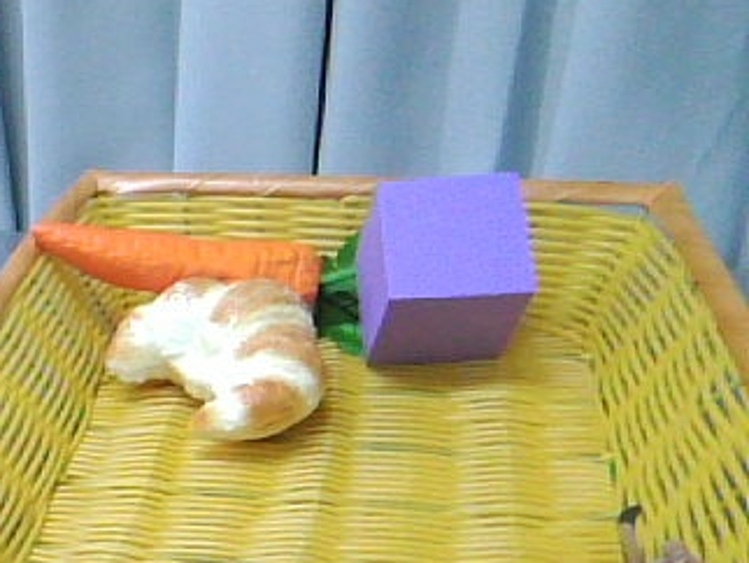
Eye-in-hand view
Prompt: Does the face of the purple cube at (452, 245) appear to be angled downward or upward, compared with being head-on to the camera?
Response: up

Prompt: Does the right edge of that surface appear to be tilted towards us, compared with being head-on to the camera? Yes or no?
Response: no

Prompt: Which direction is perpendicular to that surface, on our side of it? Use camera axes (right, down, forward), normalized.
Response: (0.11, -0.48, -0.87)

